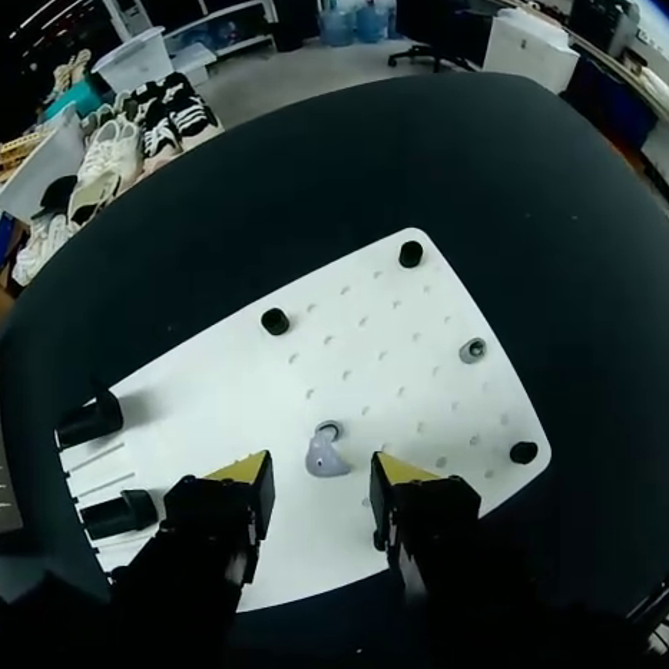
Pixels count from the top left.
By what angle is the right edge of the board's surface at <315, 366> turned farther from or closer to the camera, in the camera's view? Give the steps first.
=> Normal (right, down, forward): [-0.07, -0.27, -0.96]
Result: Closer by 8°
